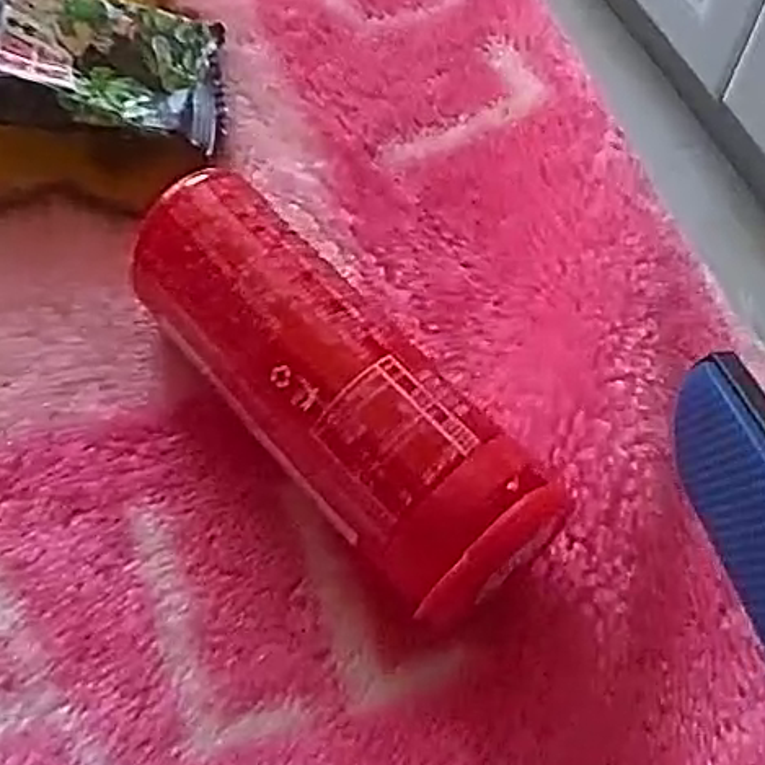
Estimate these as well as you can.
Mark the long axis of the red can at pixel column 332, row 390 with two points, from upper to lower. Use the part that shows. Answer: column 161, row 196 and column 508, row 576
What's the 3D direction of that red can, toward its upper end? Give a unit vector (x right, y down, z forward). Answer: x=-0.65, y=-0.69, z=0.33
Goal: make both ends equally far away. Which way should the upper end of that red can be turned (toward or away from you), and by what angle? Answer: turn it 23 degrees toward me
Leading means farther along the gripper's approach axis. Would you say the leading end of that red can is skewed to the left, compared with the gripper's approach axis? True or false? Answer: true
